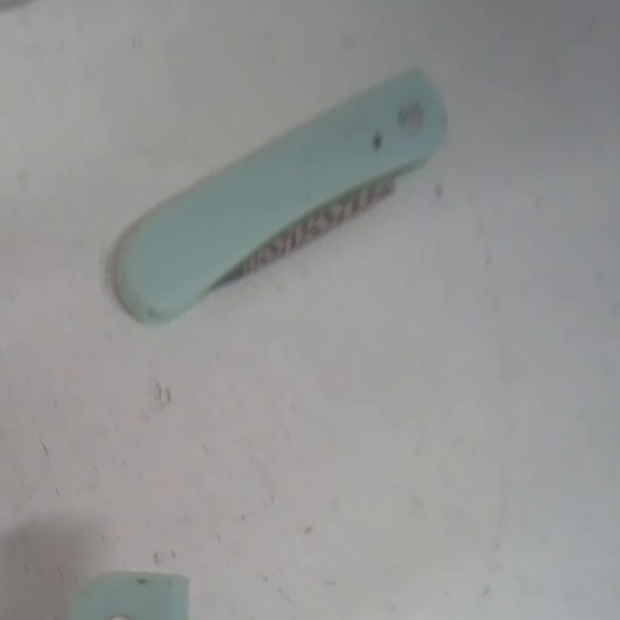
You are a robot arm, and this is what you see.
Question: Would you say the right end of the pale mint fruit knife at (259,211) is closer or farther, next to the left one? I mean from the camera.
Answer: farther

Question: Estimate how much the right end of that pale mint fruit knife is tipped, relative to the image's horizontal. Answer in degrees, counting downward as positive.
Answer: -29

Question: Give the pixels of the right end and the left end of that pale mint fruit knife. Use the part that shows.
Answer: (444,108) and (117,292)

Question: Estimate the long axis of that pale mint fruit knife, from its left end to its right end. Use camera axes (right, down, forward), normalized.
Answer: [0.76, -0.39, 0.51]

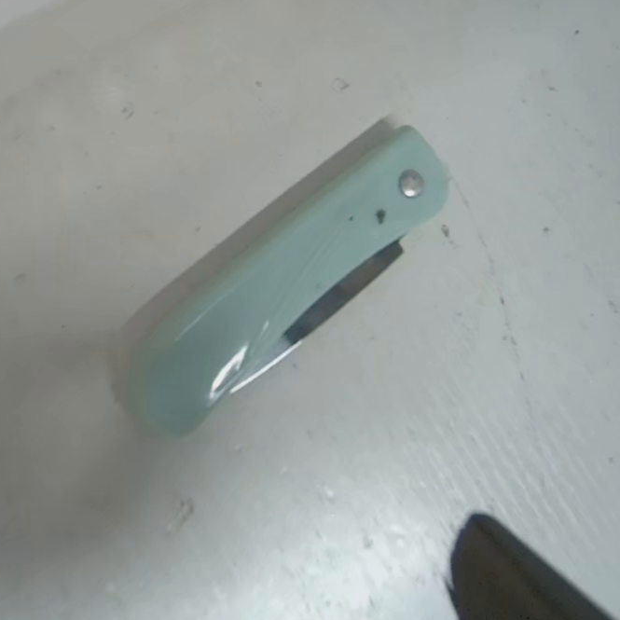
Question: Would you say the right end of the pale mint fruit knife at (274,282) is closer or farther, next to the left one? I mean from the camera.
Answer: farther

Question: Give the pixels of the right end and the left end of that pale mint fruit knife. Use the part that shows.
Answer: (432,147) and (126,410)

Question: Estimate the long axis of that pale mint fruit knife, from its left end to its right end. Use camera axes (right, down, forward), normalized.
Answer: [0.74, -0.63, 0.25]

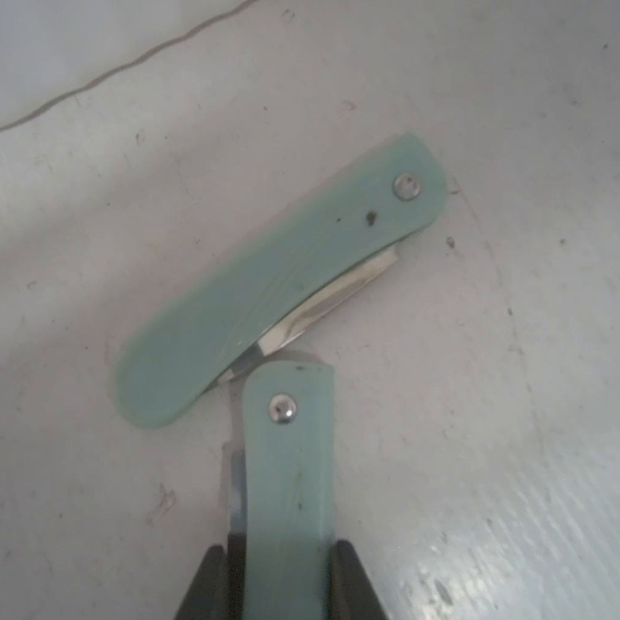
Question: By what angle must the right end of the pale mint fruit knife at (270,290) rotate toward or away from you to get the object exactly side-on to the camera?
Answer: turn it toward me by 7 deg

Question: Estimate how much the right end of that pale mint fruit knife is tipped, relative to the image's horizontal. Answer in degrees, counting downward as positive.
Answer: -38

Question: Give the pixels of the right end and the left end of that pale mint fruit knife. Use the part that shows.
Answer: (436,161) and (118,409)

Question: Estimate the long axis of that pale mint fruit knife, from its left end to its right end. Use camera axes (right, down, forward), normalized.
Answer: [0.79, -0.59, 0.15]

